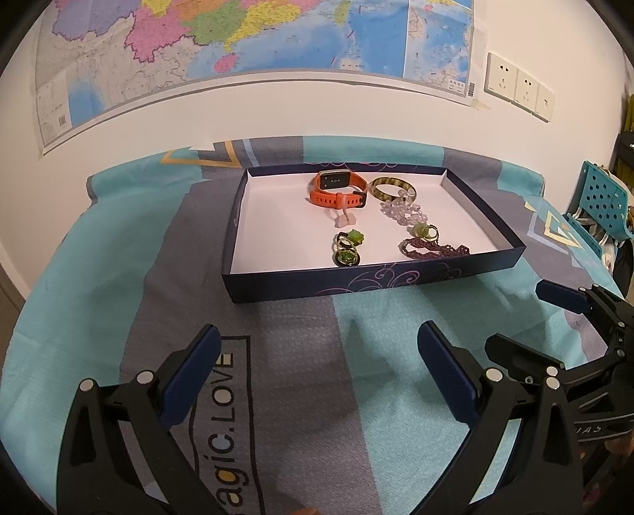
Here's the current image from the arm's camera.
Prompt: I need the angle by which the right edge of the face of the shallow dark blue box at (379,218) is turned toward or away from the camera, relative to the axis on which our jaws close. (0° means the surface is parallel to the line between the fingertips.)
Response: away from the camera by 1 deg

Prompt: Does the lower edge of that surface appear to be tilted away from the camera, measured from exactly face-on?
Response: no

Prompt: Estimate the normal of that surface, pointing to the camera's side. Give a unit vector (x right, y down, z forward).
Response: x=0.03, y=-0.71, z=-0.70

